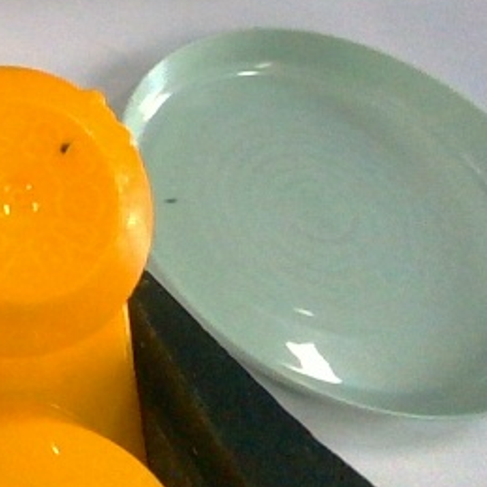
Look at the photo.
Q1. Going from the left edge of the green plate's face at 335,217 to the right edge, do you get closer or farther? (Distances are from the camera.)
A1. farther

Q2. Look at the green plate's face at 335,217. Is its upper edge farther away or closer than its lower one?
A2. farther away

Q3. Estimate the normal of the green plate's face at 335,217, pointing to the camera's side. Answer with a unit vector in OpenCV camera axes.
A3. x=0.40, y=-0.49, z=-0.78

